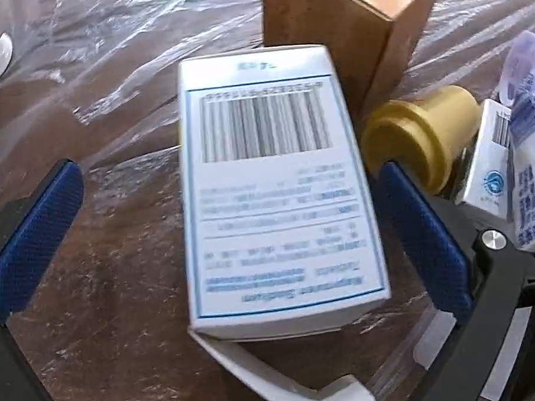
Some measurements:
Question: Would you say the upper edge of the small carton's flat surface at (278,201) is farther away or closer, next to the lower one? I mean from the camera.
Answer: farther away

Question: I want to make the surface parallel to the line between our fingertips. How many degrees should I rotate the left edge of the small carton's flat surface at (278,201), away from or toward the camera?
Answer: turn it toward the camera by 7°

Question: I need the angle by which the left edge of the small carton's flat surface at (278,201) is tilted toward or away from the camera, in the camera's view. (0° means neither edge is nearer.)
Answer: toward the camera by 1°

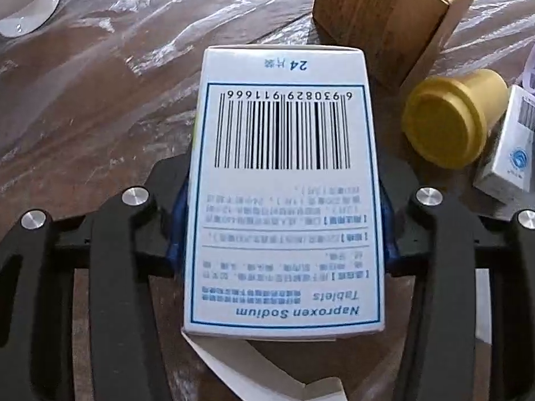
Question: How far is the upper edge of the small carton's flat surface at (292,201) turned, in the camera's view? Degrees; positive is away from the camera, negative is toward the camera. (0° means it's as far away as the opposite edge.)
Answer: 8

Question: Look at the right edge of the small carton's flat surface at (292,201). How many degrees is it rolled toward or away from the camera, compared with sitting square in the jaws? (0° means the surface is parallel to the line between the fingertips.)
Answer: toward the camera by 2°

